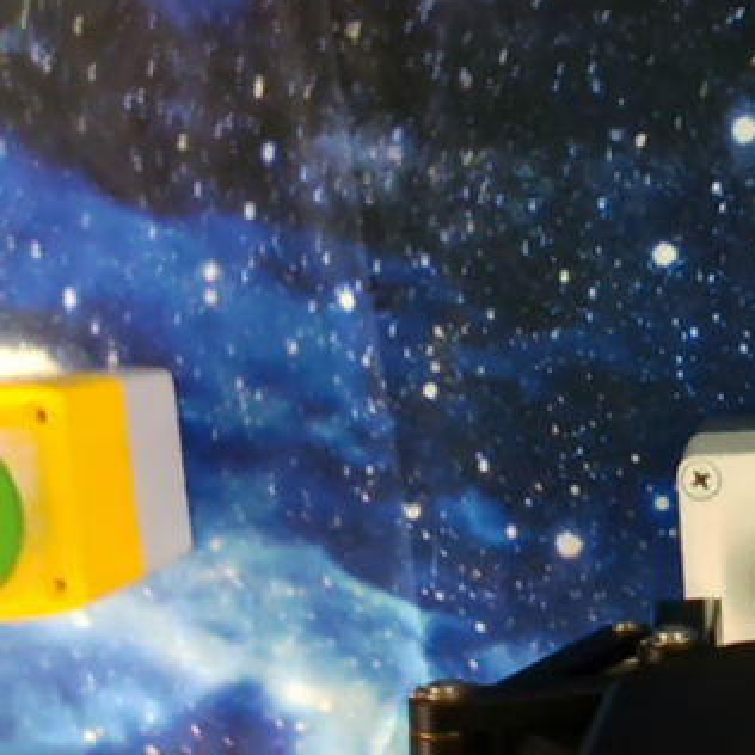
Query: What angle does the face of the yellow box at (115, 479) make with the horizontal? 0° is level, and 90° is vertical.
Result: 89°
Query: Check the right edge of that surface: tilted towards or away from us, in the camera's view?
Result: Away from us
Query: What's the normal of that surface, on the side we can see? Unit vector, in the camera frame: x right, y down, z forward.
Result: (0.93, -0.07, -0.37)
